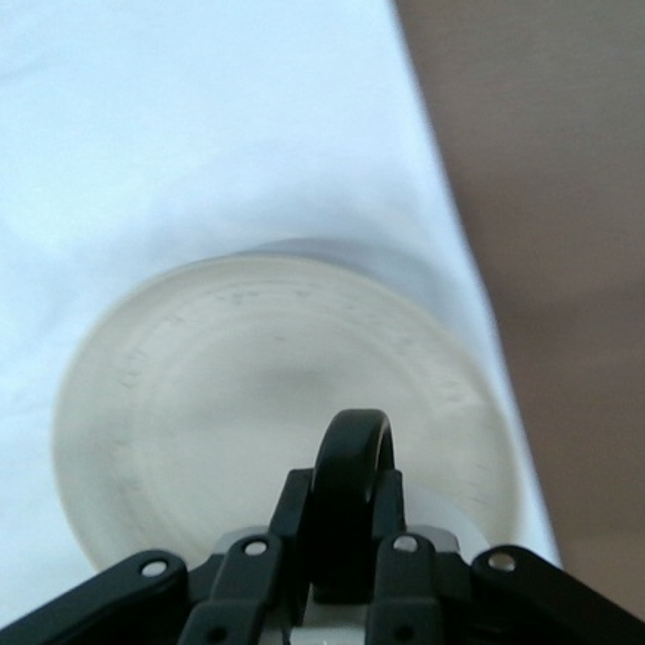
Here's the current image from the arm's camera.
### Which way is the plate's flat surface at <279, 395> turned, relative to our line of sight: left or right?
left

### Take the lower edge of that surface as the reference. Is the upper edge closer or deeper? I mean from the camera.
closer

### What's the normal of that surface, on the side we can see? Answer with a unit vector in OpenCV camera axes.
(-0.24, 0.30, -0.92)

